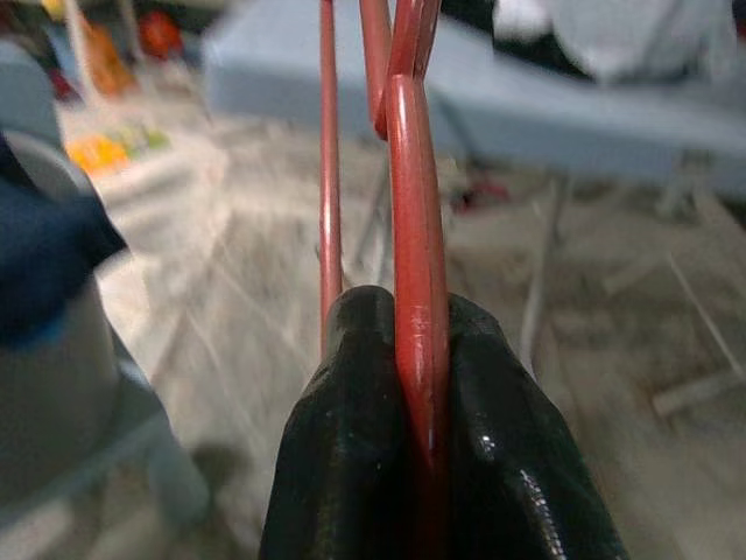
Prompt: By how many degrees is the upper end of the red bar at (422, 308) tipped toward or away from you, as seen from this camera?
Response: 25° away from me.

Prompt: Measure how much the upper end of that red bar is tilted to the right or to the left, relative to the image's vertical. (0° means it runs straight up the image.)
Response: 3° to the left.

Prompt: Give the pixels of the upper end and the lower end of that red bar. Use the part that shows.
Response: (410, 74) and (434, 559)

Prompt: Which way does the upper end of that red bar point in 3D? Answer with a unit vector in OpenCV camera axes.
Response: x=-0.01, y=-0.92, z=0.40

